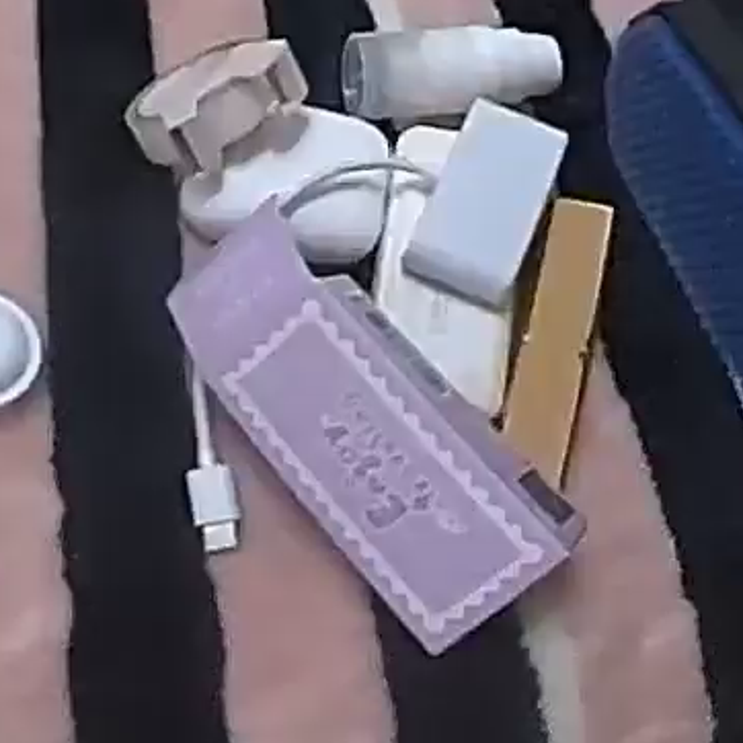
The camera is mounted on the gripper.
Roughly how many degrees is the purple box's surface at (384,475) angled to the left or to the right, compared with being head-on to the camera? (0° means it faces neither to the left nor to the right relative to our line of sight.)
20° to the left
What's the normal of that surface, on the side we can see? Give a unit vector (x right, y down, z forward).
[-0.34, 0.14, -0.93]
